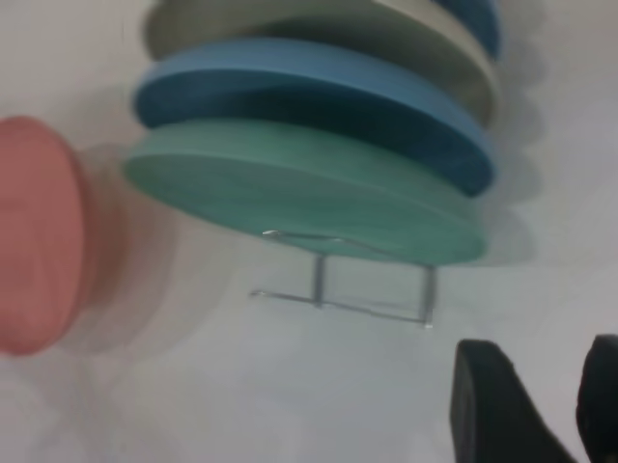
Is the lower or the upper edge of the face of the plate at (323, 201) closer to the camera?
upper
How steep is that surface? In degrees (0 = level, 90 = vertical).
83°
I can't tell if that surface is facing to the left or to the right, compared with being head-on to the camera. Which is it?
left
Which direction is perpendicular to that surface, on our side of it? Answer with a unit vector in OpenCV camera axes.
x=-0.22, y=0.96, z=-0.20
